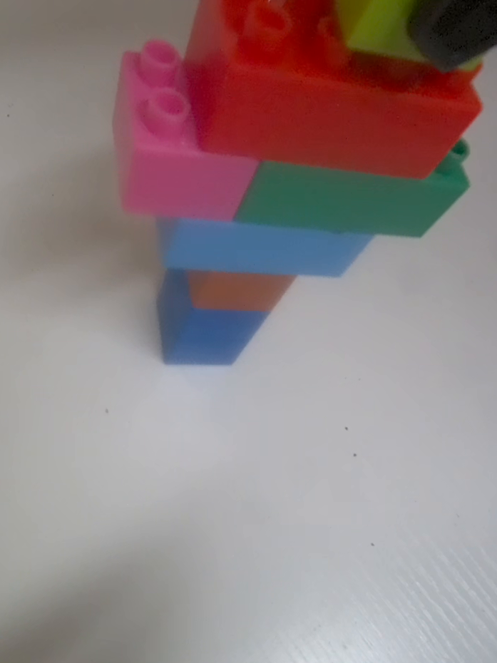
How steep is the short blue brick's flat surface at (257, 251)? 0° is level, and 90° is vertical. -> 90°
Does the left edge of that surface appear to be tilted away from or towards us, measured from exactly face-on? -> towards
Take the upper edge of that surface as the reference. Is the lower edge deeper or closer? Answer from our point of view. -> deeper
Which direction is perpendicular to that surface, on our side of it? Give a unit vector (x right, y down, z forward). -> x=0.21, y=0.85, z=-0.48
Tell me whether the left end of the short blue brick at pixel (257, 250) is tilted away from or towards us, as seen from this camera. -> towards
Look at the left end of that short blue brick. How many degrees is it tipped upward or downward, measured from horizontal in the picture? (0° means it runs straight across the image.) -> 4° up
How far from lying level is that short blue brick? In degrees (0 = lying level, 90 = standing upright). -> 1°
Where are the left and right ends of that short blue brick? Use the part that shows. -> (155, 242) and (367, 257)
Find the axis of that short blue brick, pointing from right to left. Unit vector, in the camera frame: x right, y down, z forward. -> x=-0.89, y=-0.04, z=-0.45
